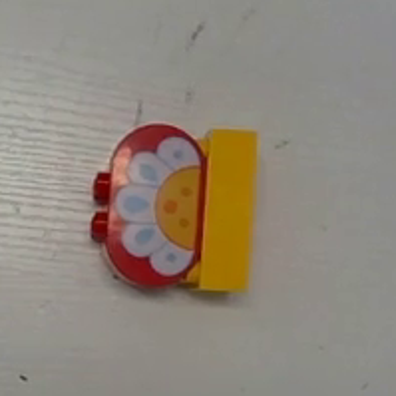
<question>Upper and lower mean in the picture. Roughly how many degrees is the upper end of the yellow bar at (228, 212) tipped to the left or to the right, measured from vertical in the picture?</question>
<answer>Right by 6 degrees.</answer>
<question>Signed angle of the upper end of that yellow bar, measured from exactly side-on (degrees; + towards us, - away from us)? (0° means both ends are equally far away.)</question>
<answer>-7</answer>
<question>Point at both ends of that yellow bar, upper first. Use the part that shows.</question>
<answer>(237, 129) and (220, 293)</answer>
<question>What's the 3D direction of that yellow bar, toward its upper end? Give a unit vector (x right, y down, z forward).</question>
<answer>x=0.09, y=-0.99, z=0.14</answer>
